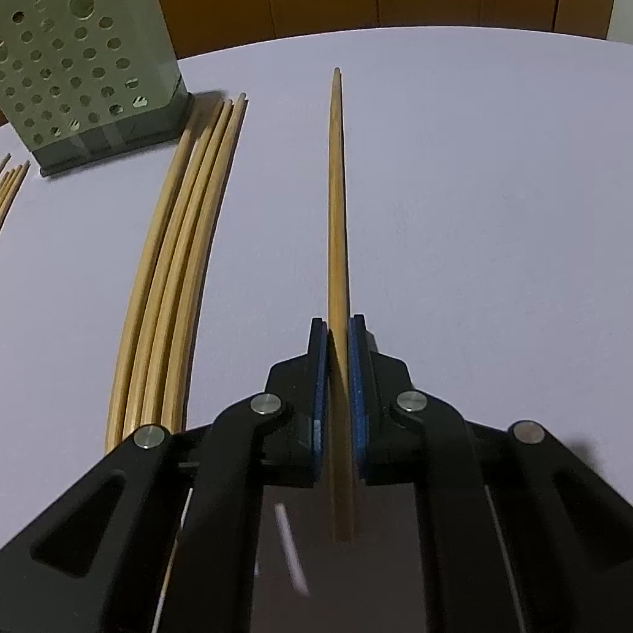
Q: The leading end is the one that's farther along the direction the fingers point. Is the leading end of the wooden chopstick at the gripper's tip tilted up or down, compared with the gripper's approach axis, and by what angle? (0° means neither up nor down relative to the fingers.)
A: up by 34°
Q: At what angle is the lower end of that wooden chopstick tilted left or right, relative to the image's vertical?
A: right by 1°
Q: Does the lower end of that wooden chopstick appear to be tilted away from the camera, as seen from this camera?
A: nope
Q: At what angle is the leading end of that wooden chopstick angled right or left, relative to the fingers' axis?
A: left by 1°
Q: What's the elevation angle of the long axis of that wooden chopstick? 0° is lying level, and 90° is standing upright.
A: 2°
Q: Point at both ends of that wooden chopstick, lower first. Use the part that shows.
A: <341, 542> and <335, 68>
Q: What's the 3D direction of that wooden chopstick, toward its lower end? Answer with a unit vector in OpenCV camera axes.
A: [-0.02, 0.88, -0.48]
